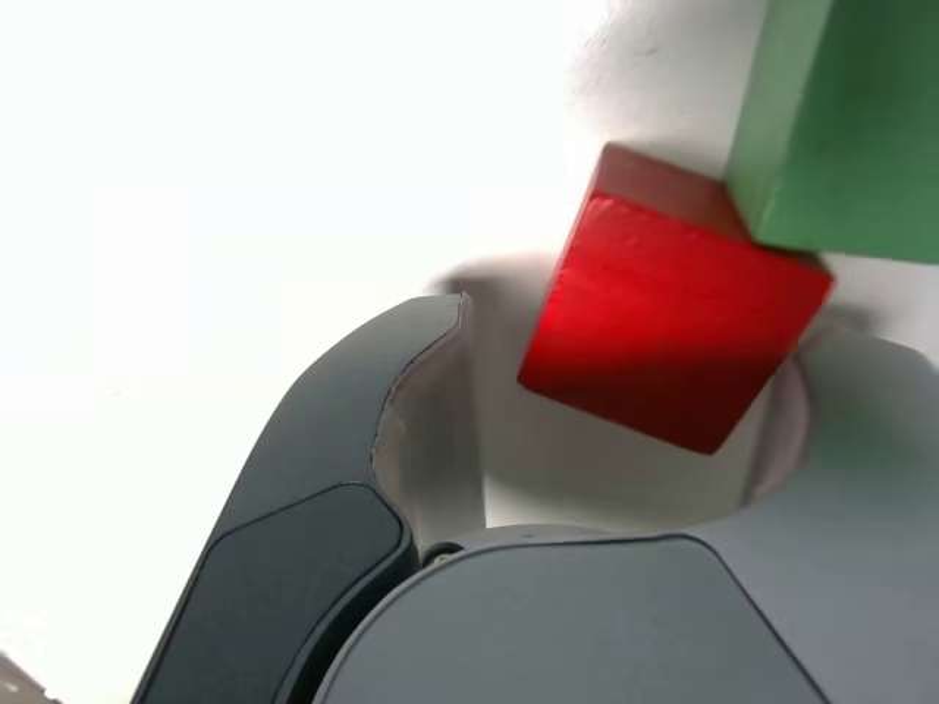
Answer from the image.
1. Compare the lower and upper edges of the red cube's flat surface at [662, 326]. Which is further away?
lower
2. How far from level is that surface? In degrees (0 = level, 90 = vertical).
1°
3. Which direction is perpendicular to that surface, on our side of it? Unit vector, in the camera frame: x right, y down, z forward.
x=-0.27, y=0.49, z=-0.83
